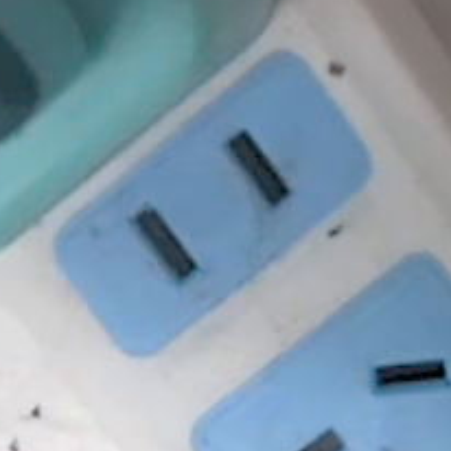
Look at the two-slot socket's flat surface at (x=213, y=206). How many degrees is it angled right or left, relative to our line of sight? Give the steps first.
Normal (right, down, forward): x=-0.19, y=0.20, z=-0.96
Result: left by 12°
